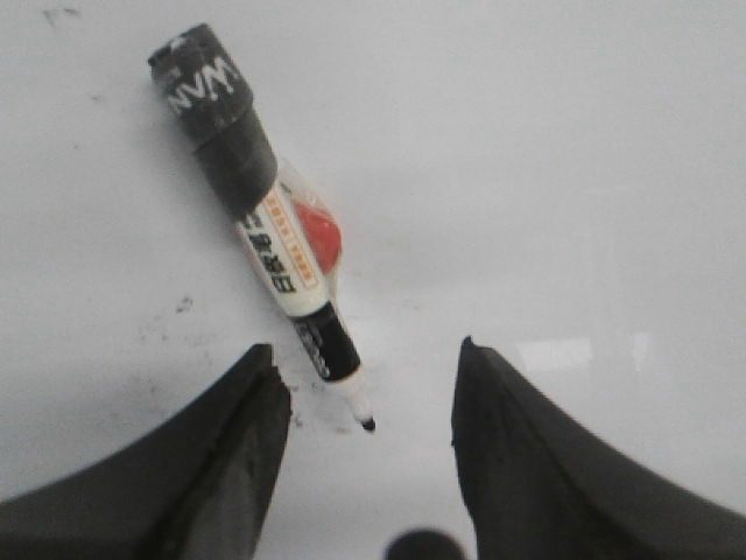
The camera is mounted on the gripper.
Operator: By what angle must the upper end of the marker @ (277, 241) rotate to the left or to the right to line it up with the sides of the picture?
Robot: Turn it to the right by 26 deg
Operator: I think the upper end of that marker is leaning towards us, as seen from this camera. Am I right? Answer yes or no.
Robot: Yes
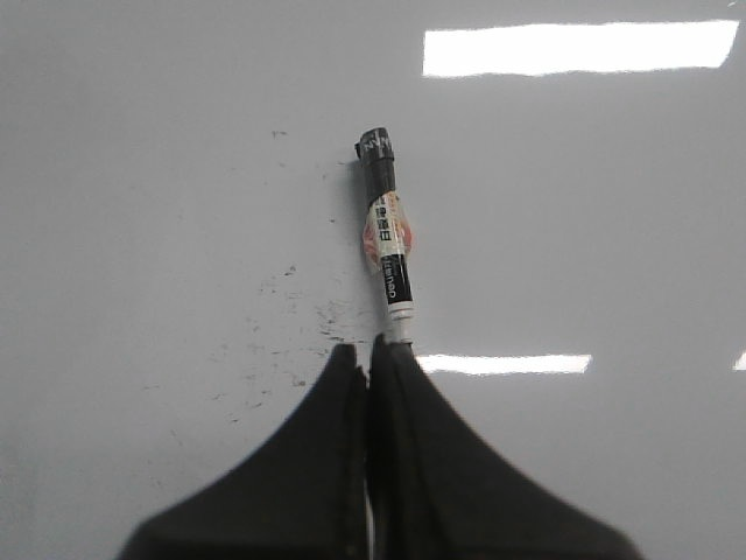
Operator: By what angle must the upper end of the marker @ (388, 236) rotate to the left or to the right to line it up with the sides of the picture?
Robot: Turn it to the right by 9 deg
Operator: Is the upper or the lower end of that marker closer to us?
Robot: The lower end
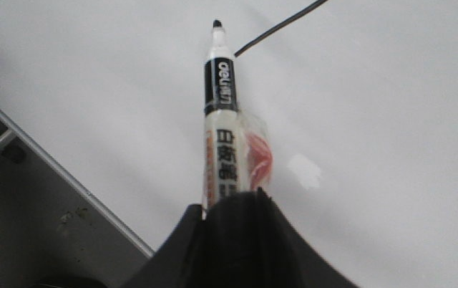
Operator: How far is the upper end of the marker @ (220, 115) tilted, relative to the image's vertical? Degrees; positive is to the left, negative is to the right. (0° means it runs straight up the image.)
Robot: 2
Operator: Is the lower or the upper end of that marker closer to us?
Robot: The lower end
